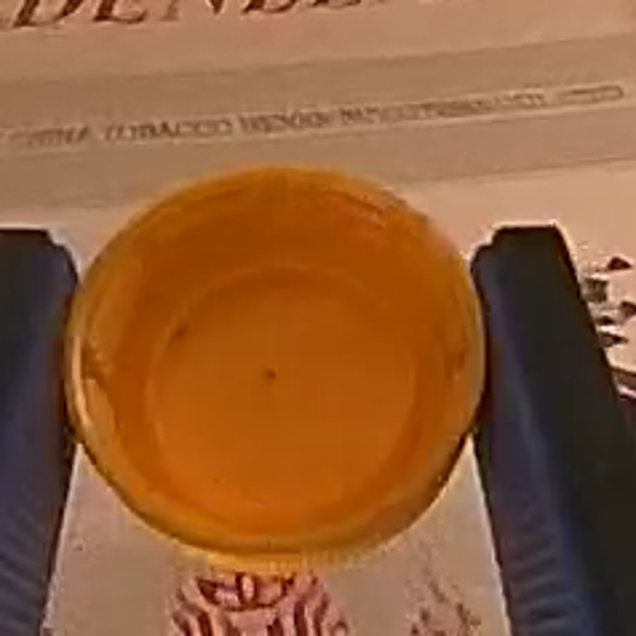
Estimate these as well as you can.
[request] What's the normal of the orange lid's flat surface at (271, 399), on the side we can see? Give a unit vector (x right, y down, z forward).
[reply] (0.03, -0.29, -0.96)
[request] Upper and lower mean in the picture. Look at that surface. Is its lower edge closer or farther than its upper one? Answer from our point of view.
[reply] Closer.
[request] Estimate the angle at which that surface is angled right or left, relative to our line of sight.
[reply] 0°.
